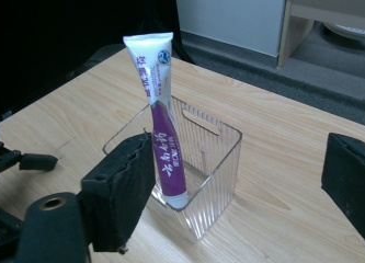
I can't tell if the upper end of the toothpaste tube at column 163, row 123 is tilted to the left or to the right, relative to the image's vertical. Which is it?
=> left
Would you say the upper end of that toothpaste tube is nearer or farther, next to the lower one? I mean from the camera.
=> nearer
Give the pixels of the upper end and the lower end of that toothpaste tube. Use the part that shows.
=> column 148, row 34 and column 178, row 208
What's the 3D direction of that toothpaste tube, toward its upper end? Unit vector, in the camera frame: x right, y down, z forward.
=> (-0.13, -0.94, -0.32)
